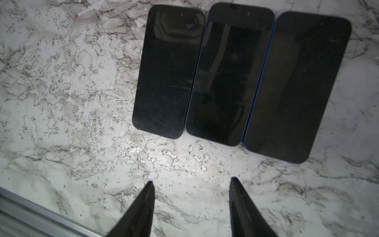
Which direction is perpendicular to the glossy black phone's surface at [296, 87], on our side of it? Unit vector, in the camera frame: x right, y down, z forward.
(-0.13, 0.13, -0.98)
